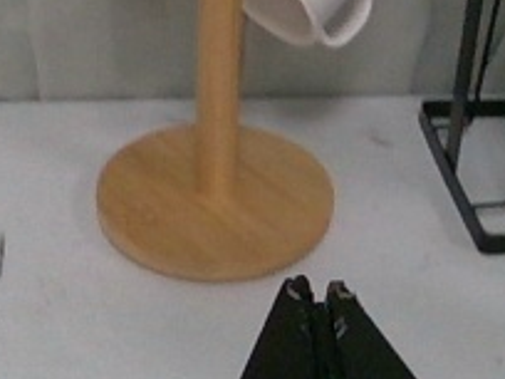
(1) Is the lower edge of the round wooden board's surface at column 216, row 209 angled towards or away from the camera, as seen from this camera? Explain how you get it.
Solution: Normal (right, down, forward): [0.04, -0.78, -0.63]
Result: towards the camera
